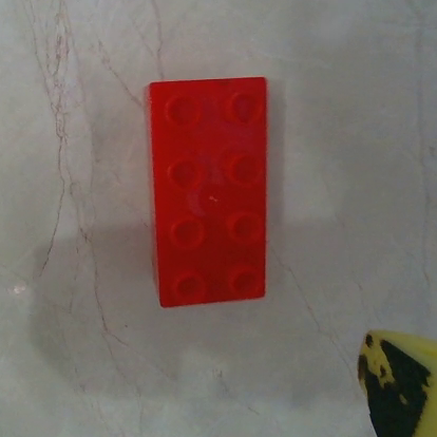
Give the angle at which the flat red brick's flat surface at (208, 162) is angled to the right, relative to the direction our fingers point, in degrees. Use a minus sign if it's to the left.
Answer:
6
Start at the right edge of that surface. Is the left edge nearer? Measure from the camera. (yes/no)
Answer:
yes
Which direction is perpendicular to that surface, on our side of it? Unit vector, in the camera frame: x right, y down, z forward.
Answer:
[0.25, 0.25, -0.93]
